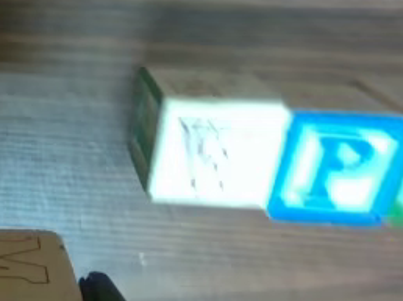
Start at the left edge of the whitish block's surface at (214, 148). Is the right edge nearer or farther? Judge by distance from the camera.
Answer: farther
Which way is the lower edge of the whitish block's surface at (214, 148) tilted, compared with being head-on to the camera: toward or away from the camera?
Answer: away from the camera
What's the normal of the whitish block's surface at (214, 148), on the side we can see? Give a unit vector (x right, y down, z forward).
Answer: [0.28, 0.42, -0.86]
